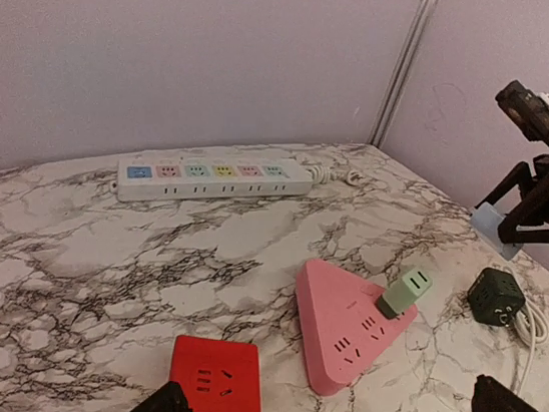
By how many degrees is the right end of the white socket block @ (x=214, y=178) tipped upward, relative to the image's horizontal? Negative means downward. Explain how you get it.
Ends: right (x=312, y=177); left (x=117, y=182)
Result: 1
